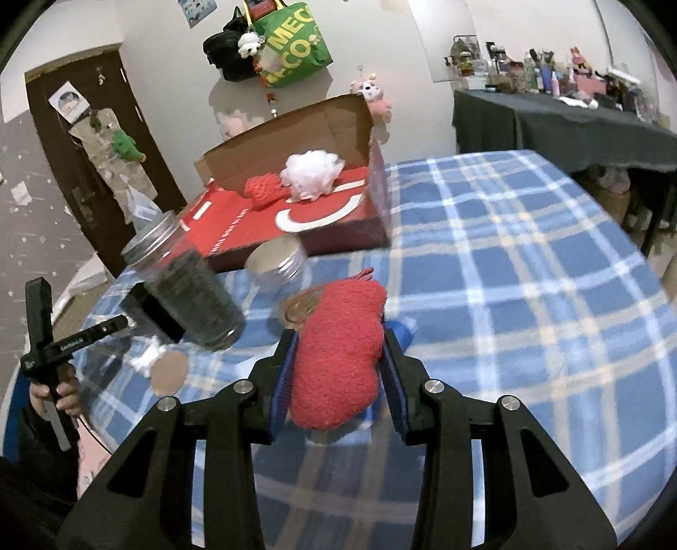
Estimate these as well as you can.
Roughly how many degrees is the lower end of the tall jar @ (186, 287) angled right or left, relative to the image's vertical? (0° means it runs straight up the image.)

38 deg right.

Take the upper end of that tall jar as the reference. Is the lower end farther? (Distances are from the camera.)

Yes.

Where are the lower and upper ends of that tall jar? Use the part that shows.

(234, 342) and (144, 227)

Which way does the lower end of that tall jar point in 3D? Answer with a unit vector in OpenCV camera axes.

(0.29, 0.73, 0.62)

